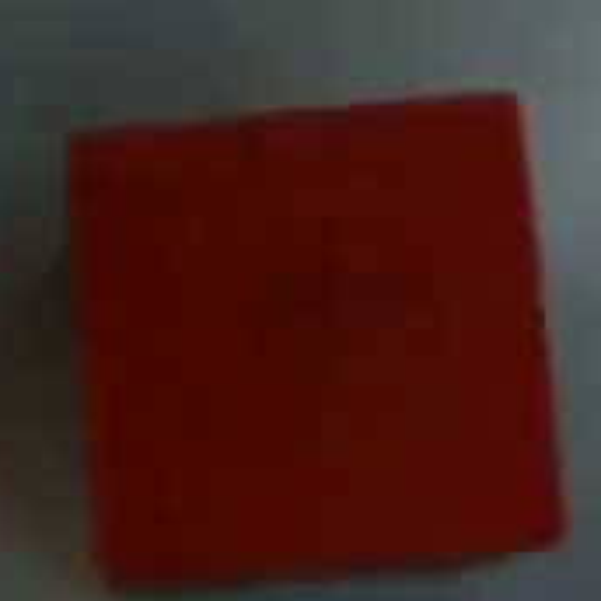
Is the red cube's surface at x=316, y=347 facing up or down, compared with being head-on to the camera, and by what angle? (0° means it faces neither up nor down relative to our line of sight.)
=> Up by 13°.
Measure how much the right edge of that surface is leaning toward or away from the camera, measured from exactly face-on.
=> Away by 6°.
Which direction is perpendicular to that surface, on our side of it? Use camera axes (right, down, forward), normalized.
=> x=0.09, y=-0.24, z=-0.97
